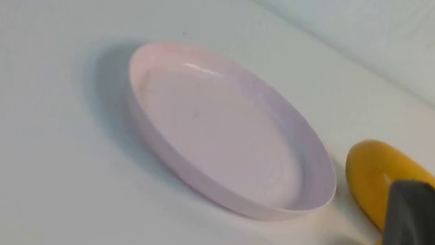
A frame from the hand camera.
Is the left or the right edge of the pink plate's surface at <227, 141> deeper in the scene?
right
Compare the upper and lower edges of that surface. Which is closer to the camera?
lower
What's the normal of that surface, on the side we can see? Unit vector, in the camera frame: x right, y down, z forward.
[0.50, -0.71, -0.49]
